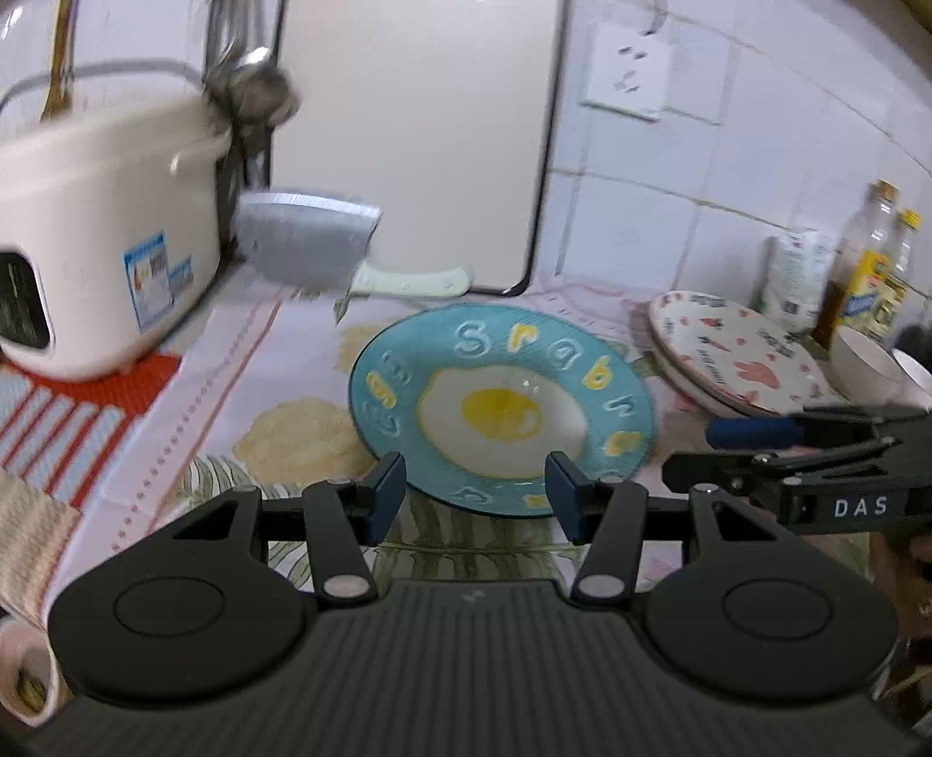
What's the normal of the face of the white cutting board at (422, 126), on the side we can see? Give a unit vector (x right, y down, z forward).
x=-0.02, y=0.51, z=-0.86
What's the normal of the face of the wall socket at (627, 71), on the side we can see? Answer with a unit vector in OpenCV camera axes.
x=-0.02, y=0.62, z=-0.78
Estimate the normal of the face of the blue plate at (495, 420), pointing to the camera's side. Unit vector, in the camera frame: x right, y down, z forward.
x=0.11, y=-0.77, z=-0.63
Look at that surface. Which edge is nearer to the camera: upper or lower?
The lower edge
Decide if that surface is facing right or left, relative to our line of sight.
Right
